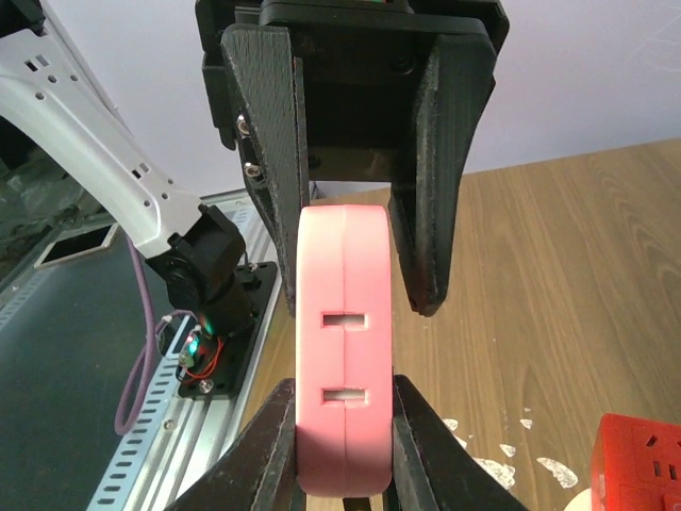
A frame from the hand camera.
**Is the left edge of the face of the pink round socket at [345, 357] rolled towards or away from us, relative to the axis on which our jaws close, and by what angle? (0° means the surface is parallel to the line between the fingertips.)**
0 deg

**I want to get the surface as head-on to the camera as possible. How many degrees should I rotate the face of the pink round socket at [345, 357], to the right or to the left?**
0 deg

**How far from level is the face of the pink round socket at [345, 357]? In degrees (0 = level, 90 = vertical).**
41 deg

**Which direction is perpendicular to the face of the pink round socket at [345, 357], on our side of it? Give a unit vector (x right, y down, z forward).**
(-0.01, -0.19, -0.98)

